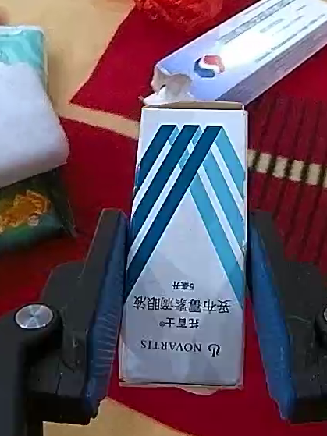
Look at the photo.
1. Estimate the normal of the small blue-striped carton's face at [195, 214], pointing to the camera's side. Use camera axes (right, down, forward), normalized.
(-0.17, -0.28, -0.94)
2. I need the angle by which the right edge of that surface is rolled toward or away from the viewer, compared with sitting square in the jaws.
9° toward the viewer
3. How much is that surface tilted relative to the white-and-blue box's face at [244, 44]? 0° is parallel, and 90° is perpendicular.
11°
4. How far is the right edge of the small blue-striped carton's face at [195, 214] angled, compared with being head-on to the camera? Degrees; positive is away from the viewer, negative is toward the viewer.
-7
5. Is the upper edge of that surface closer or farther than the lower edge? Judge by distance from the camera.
Farther
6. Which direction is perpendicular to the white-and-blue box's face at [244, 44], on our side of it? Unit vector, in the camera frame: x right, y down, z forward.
(-0.19, -0.45, -0.87)
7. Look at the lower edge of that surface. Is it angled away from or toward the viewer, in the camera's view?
Toward the viewer
